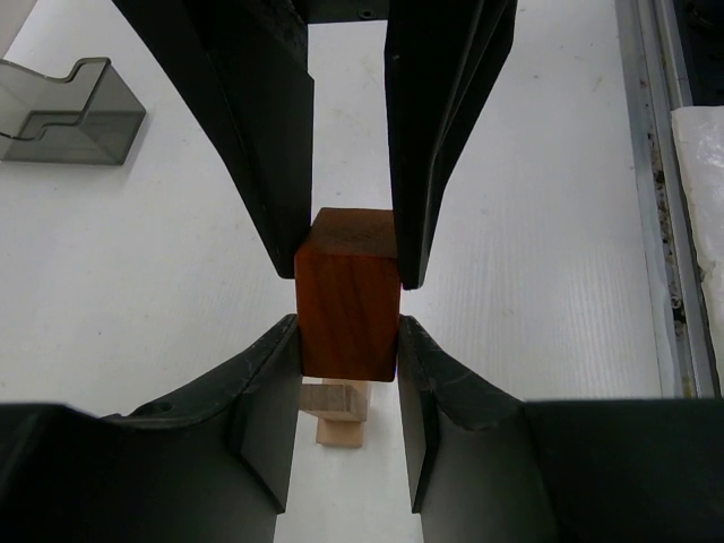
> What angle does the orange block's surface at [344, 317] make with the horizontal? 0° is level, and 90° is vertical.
48°.
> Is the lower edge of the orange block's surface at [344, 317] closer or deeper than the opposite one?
Deeper.
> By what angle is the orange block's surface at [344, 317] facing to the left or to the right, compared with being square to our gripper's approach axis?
Left by 6°.
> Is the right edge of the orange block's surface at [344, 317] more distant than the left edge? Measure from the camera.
No.
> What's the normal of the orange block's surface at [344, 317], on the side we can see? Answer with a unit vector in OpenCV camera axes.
[-0.11, 0.40, -0.91]
